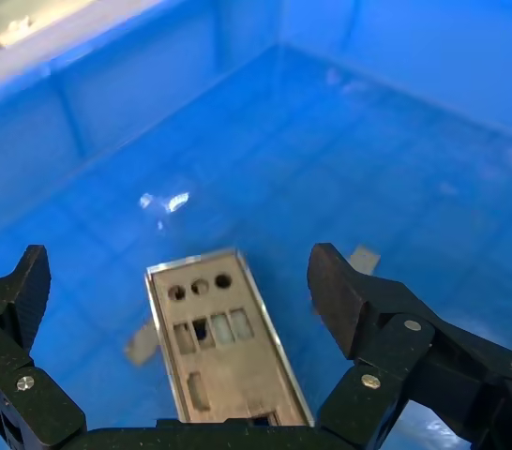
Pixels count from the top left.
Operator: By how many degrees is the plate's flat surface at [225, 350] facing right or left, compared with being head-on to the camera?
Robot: 2° right
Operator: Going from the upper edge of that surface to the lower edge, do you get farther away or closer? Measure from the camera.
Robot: closer
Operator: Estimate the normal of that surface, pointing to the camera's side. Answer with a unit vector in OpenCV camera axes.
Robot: x=0.09, y=-0.53, z=-0.84
